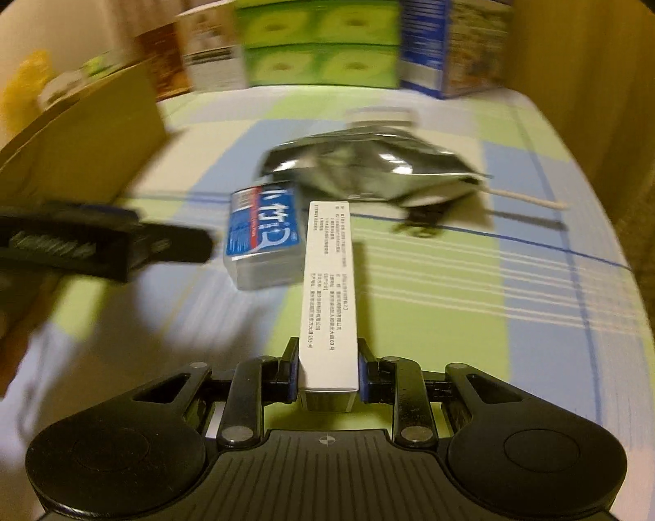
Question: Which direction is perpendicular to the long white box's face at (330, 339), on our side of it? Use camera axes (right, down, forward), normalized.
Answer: x=-0.01, y=-0.70, z=-0.72

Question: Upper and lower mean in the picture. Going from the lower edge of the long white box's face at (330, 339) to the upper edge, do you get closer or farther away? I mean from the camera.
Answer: farther away

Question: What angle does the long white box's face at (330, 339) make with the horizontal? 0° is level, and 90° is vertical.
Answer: 6°

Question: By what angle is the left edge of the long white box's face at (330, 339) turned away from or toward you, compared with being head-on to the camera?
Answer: 0°

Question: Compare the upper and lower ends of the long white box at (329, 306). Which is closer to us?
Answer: the lower end

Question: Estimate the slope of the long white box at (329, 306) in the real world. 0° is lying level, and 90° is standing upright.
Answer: 3°

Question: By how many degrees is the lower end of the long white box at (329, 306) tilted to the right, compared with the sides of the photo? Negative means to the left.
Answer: 1

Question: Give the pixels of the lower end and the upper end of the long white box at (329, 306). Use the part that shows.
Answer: (330, 412) and (328, 201)

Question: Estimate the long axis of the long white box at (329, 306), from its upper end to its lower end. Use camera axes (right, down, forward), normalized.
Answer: x=0.01, y=0.74, z=-0.67

